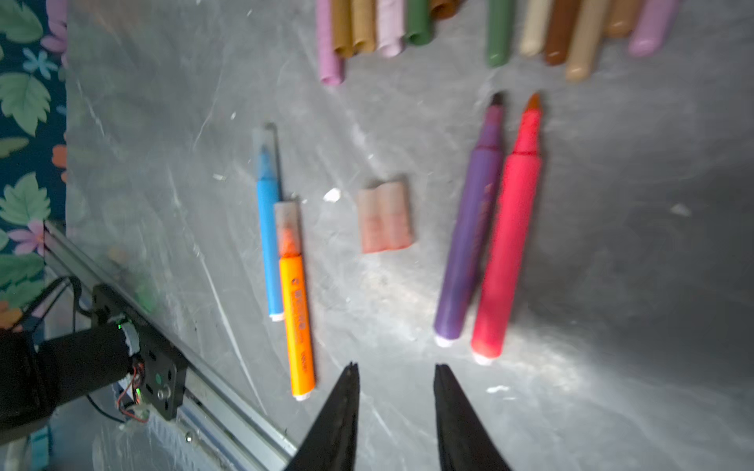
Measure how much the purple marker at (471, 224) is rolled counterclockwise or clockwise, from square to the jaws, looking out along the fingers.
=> CW by 12°.
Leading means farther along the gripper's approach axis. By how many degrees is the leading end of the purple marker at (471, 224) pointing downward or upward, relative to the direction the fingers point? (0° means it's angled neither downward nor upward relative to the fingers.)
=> Up by 72°.
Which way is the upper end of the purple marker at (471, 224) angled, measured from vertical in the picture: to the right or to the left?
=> Right.
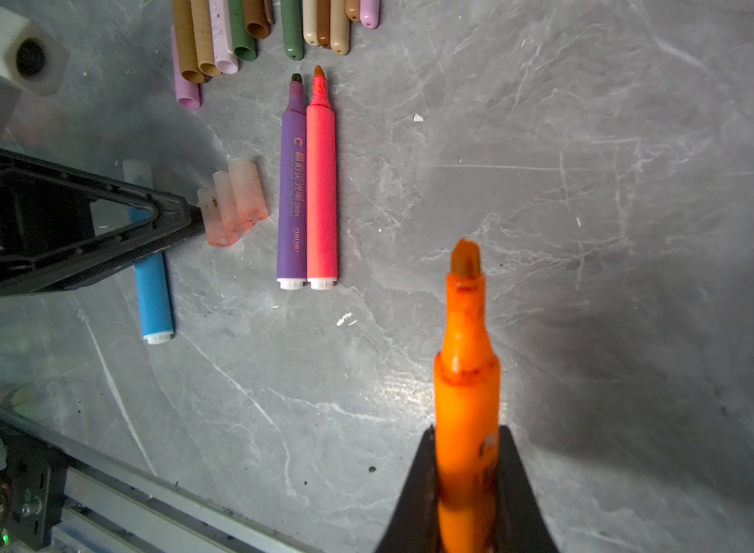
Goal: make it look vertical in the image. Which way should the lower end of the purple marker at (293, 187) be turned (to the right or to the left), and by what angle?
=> Turn it right by 1°.
